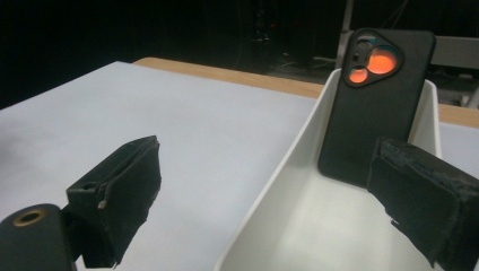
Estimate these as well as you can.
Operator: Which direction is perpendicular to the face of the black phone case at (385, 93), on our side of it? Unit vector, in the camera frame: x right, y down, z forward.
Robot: [-0.40, -0.06, -0.91]
